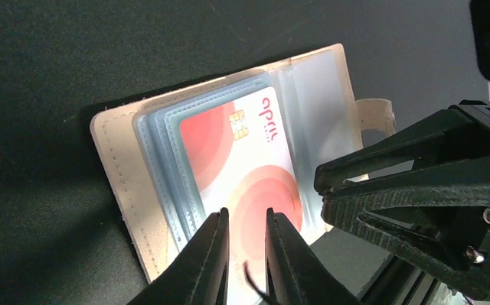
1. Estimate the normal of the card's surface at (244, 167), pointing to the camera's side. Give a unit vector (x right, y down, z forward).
[0.68, 0.09, -0.73]
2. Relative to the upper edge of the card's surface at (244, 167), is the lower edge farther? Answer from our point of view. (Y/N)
Y
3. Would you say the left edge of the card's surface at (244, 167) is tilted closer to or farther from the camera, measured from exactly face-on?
Closer
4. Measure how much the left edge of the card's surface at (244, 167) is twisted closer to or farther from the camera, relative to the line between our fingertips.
44 degrees closer
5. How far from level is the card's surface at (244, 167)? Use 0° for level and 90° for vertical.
2 degrees
